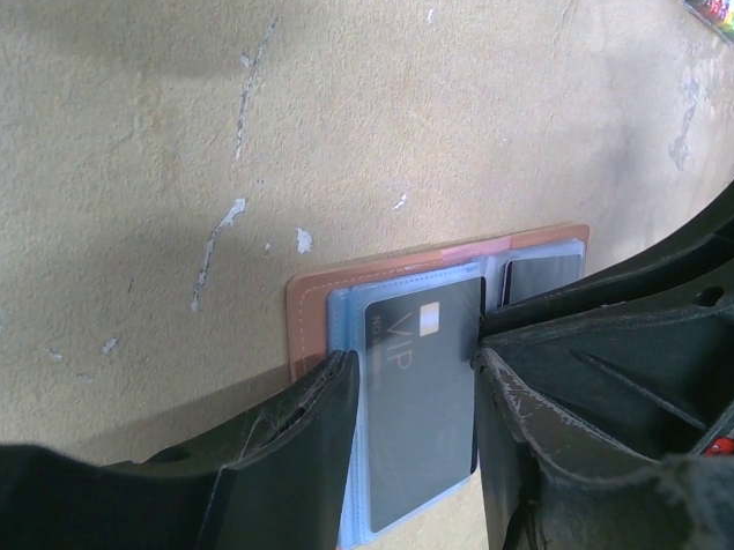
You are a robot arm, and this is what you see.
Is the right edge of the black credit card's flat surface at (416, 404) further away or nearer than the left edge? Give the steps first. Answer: Normal (right, down, forward): x=0.58, y=0.20, z=-0.79
Result: Further away
